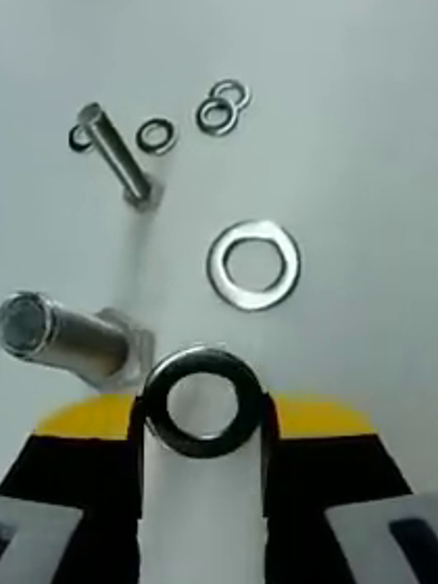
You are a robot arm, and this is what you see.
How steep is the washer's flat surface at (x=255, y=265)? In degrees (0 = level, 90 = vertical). 1°
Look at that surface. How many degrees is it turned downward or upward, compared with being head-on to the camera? 17° up
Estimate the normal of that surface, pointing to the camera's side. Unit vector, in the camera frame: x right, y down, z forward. (-0.15, -0.24, -0.96)
